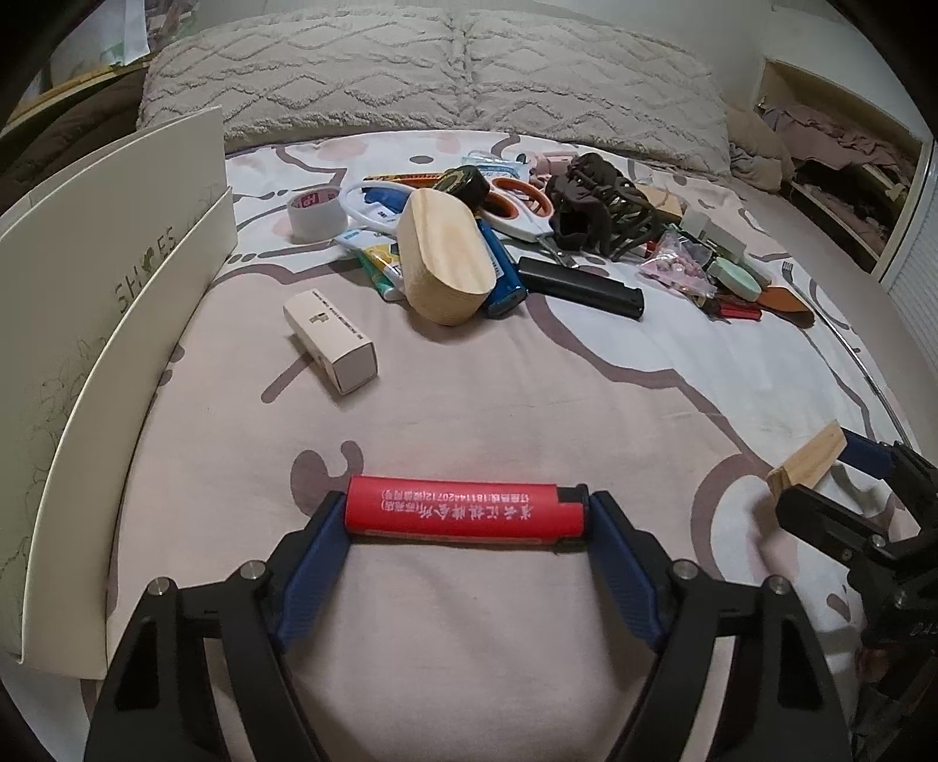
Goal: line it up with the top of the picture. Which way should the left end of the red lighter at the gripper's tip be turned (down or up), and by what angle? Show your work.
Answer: Ends: left [344, 507]; right [587, 512]
Result: Turn it 1 degree down
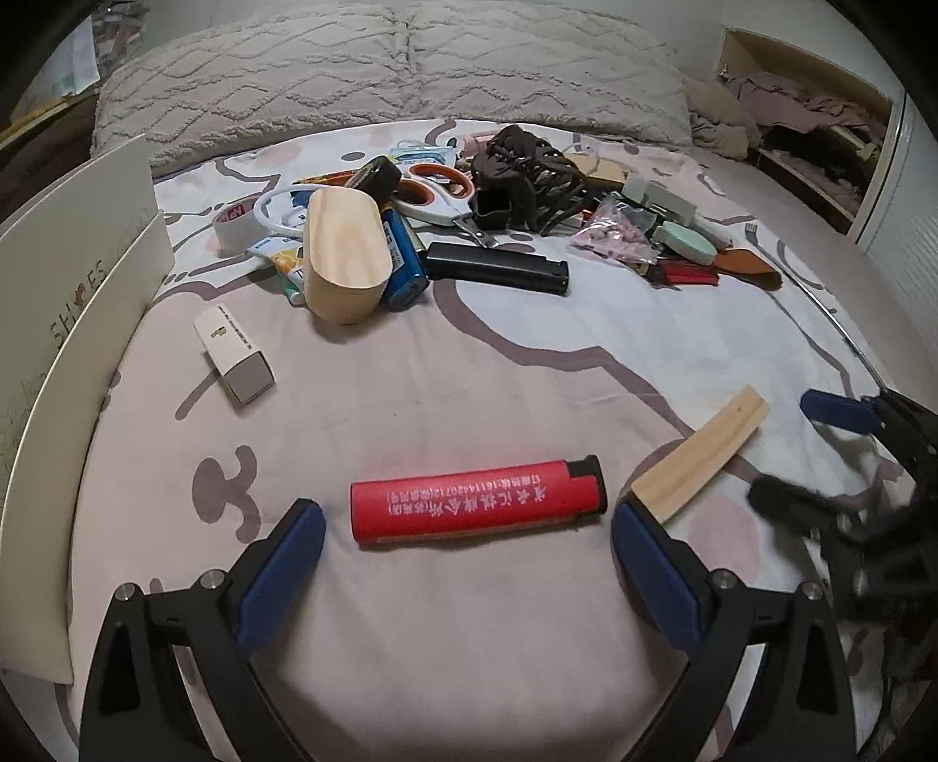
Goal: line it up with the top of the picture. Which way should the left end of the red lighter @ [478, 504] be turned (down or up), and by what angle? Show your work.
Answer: Ends: left [350, 517]; right [605, 483]
Result: Turn it 7 degrees up
